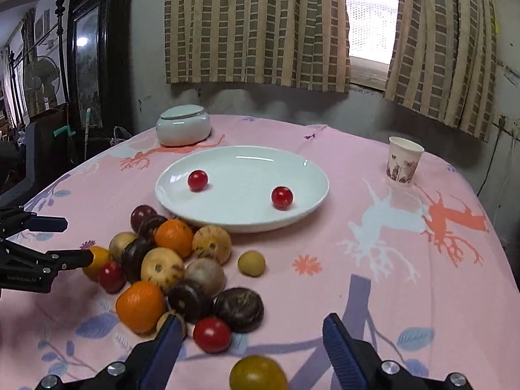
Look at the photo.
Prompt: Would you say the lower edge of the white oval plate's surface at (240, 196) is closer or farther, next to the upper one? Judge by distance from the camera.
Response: closer

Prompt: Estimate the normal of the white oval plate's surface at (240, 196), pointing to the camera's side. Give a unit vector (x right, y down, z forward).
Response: (0.02, -0.85, -0.53)

